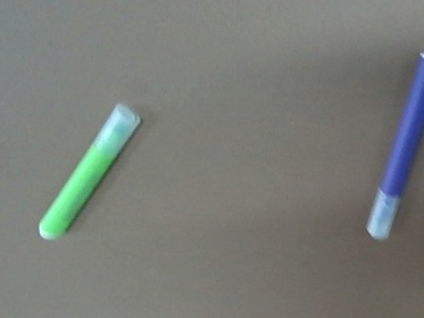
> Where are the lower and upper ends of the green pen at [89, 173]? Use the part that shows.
[45, 238] and [132, 109]
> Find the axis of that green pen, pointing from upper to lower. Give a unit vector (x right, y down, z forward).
(-0.55, 0.69, 0.47)
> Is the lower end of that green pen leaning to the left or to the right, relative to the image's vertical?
Left
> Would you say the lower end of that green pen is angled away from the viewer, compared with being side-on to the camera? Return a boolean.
True
